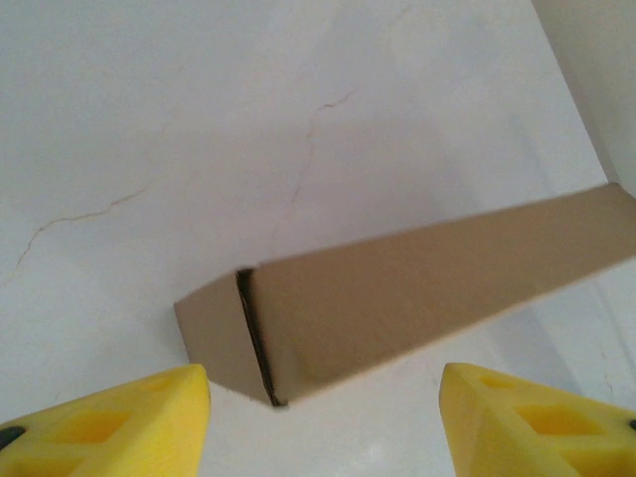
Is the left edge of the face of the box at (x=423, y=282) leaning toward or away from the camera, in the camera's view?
toward the camera
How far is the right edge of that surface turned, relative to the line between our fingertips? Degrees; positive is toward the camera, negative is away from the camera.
-20
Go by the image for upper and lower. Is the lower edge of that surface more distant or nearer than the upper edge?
nearer
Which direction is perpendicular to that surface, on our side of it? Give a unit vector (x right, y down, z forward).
(0.32, -0.60, -0.73)
